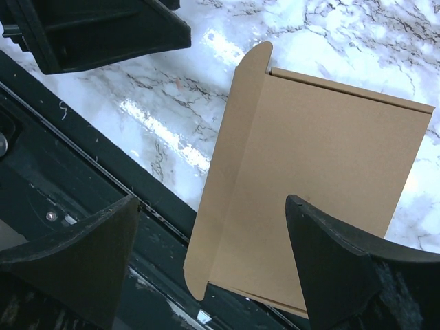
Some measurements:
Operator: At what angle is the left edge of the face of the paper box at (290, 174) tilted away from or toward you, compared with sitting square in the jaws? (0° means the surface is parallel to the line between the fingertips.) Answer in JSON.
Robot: {"direction": "away", "degrees": 9}
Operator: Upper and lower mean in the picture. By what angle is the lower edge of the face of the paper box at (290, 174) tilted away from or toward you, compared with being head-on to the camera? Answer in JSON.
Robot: {"direction": "away", "degrees": 9}
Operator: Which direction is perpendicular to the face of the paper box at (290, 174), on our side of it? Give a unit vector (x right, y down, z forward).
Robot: (-0.16, 0.13, -0.98)
